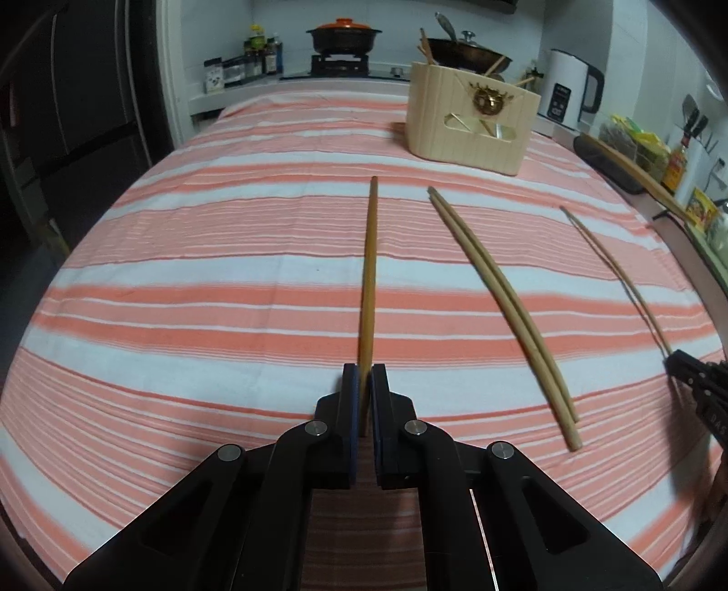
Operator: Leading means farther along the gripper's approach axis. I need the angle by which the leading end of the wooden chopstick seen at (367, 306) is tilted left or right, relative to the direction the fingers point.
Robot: 4 degrees right
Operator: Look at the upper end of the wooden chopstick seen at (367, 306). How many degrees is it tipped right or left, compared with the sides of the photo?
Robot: 3 degrees right
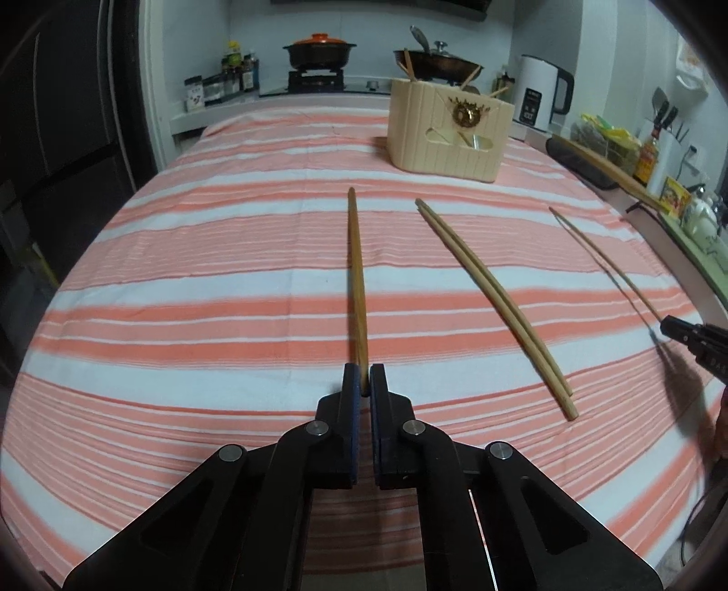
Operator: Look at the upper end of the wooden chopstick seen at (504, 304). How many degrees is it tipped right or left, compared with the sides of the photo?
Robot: 37 degrees left
